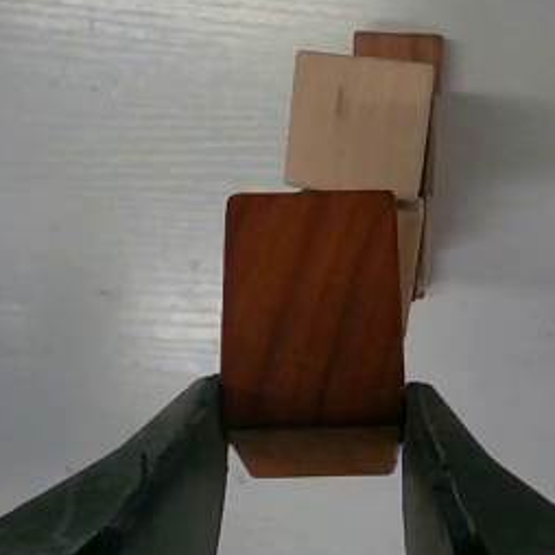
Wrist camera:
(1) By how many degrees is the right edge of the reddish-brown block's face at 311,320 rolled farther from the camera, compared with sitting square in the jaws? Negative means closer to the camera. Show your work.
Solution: Normal (right, down, forward): x=-0.05, y=-0.32, z=-0.95
Line between the fingertips: x=1.00, y=0.00, z=-0.09
Result: 2
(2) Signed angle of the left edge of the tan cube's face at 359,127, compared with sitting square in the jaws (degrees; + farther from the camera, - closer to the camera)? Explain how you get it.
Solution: Normal (right, down, forward): x=-0.19, y=0.17, z=-0.97
Line between the fingertips: x=1.00, y=0.00, z=-0.09
Result: 6
